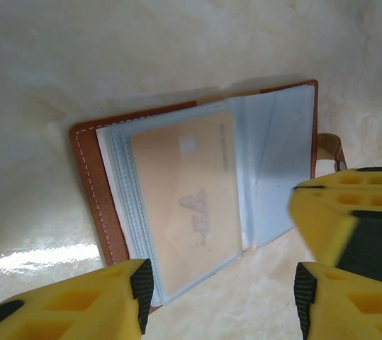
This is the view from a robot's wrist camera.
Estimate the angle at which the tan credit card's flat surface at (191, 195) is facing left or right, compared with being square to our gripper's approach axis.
Right by 38°
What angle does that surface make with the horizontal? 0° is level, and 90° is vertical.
2°
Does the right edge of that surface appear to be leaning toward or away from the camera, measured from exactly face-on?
Away from the camera
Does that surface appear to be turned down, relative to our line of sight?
Yep
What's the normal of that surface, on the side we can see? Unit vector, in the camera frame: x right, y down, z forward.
x=0.52, y=0.20, z=-0.83
